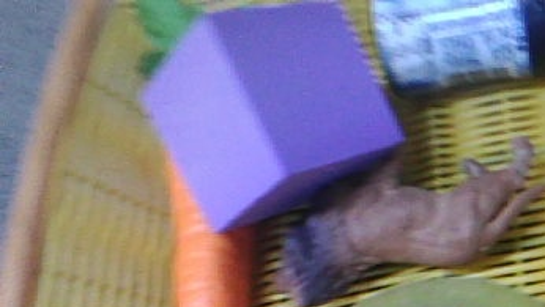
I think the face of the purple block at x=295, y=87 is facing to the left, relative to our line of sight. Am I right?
Nope.
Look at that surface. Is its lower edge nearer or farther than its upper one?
Nearer.
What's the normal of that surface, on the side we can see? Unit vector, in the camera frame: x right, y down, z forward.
(0.45, -0.45, -0.77)
